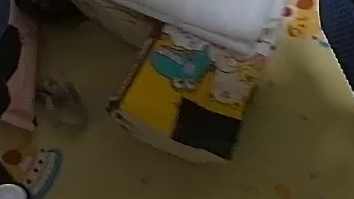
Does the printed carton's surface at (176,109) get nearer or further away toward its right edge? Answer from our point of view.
Further away
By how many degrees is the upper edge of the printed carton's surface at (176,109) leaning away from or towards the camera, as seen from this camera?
5 deg away from the camera
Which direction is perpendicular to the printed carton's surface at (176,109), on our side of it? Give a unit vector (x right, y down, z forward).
x=0.41, y=-0.11, z=-0.91
